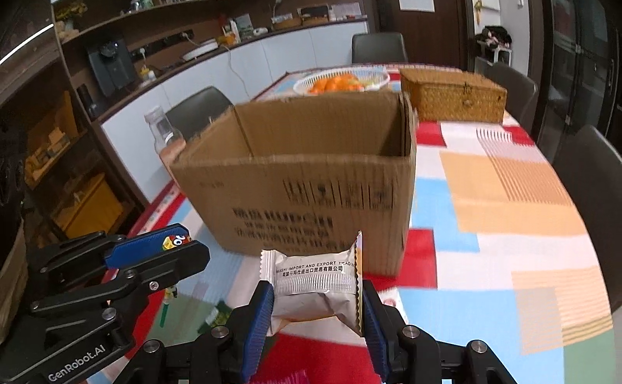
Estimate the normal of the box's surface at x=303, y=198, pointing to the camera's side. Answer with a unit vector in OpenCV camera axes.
[-0.29, 0.68, -0.68]
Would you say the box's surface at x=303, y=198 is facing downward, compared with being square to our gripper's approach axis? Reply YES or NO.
YES
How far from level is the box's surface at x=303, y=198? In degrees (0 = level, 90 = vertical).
89°
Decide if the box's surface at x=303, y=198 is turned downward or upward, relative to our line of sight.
downward
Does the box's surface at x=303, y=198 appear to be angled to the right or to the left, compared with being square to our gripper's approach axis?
to the left
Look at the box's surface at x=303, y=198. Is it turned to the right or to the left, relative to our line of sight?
to the left
